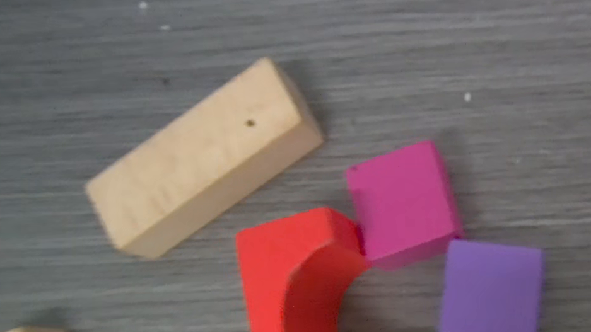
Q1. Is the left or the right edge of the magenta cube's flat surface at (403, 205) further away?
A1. left

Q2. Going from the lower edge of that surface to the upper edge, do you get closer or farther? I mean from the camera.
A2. farther

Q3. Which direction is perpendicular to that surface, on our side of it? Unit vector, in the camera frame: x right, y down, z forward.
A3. x=-0.55, y=-0.35, z=-0.76

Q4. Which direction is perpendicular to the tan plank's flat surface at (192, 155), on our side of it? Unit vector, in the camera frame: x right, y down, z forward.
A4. x=-0.53, y=-0.34, z=-0.78

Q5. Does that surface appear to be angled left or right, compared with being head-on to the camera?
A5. left

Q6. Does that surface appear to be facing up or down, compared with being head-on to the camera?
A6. up

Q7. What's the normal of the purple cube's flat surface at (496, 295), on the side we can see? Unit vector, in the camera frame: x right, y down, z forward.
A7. x=-0.54, y=-0.34, z=-0.77

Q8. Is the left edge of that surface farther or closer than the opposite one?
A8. farther

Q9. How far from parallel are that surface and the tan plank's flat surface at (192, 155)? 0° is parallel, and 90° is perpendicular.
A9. 1°

